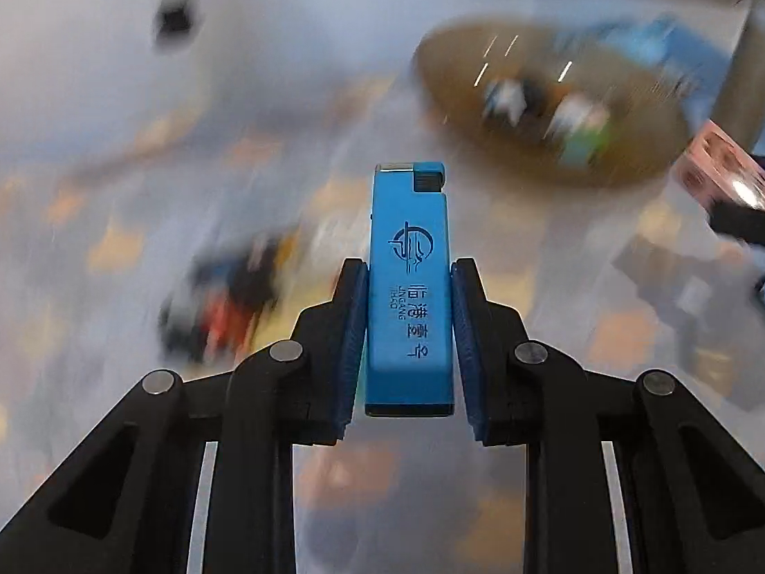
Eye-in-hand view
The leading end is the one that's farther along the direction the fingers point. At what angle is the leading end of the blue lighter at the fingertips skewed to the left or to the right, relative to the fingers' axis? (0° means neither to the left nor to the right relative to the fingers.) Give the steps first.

Ends: upper column 406, row 162; lower column 412, row 418
Axis, lower to upper (right, down, forward): (0.01, -0.92, 0.38)
Fingers: (0.04, -0.53, 0.85)
Result: left by 1°

